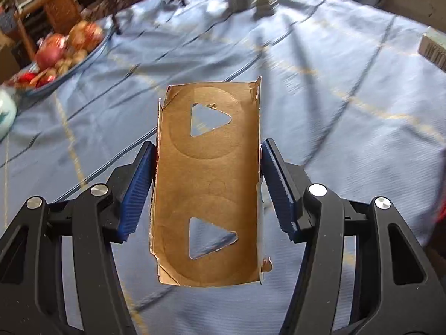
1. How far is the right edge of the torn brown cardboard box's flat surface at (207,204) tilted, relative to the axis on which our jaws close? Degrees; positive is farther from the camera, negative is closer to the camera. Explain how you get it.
Normal (right, down, forward): [0.00, -0.23, -0.97]
Line between the fingertips: [1.00, -0.01, 0.07]
Result: -4
